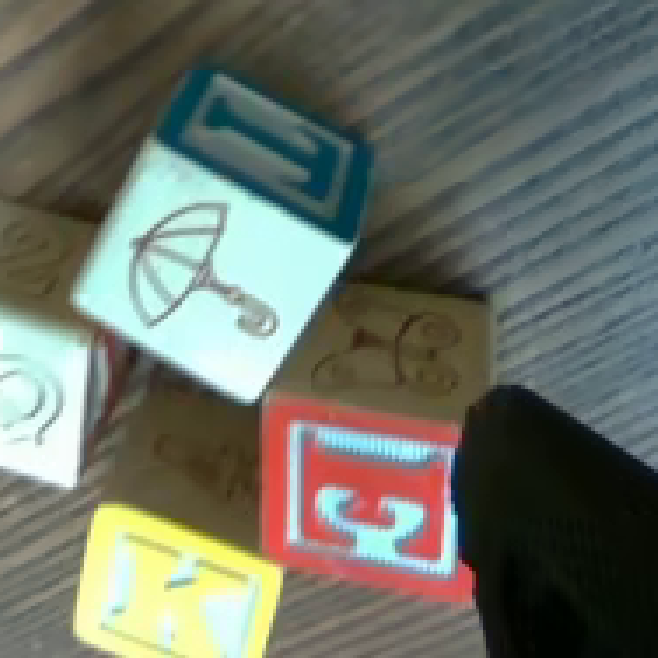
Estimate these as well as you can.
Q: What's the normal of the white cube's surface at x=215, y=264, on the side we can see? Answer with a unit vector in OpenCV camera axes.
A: [-0.15, 0.55, -0.82]
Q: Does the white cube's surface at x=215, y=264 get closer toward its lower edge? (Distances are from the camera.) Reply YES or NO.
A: NO
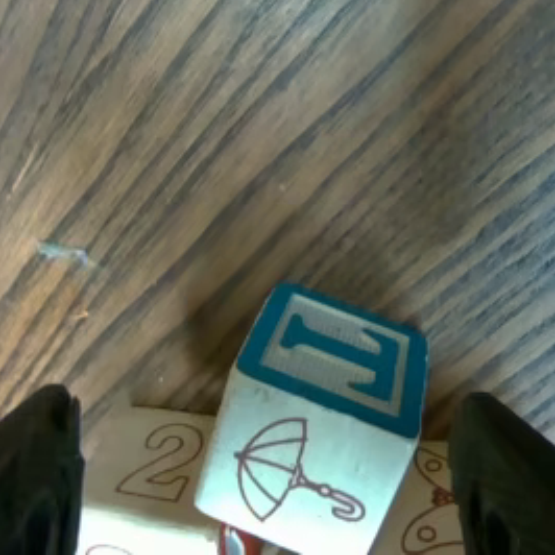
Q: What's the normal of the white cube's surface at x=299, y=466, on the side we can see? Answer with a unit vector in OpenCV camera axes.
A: [-0.25, 0.44, -0.86]
